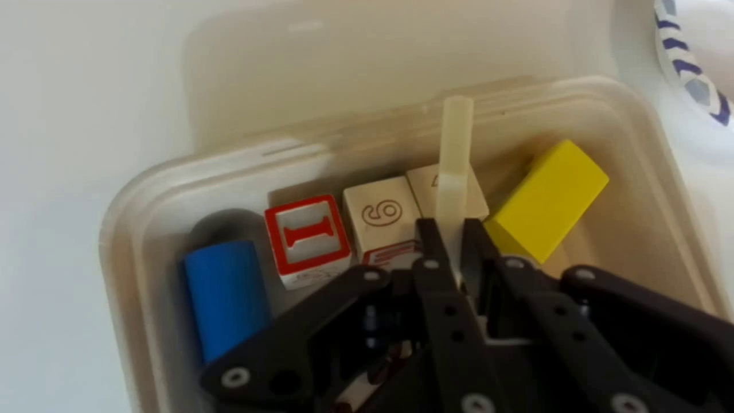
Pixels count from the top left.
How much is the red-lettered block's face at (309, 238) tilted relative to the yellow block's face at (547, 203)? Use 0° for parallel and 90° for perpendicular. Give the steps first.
Normal (right, down, forward): [0.15, -0.17, -0.97]
Other normal: [0.14, -0.21, -0.97]
Result: 2°
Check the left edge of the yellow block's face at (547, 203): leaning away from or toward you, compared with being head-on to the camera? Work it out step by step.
Normal (right, down, forward): [0.14, -0.21, -0.97]
Result: Toward me
